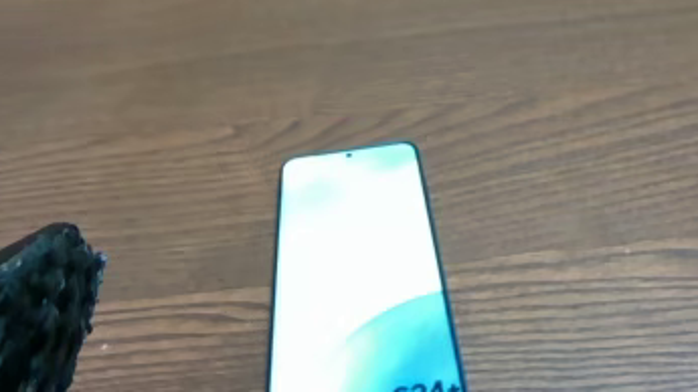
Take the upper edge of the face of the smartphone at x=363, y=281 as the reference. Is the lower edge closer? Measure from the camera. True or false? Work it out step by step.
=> Normal (right, down, forward): x=-0.14, y=-0.71, z=-0.69
Result: True
